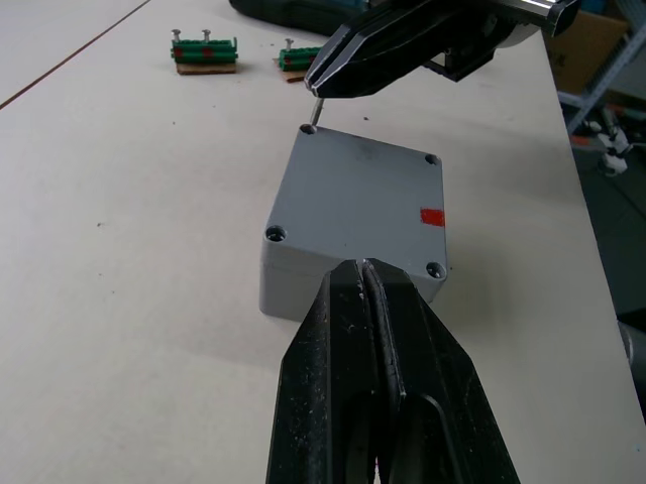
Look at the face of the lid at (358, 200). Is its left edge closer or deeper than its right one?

Closer

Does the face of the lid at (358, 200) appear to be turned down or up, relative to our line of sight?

Up

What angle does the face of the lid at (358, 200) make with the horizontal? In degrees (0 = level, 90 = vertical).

3°

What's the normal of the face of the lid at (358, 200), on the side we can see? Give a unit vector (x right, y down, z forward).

[0.18, -0.56, -0.80]

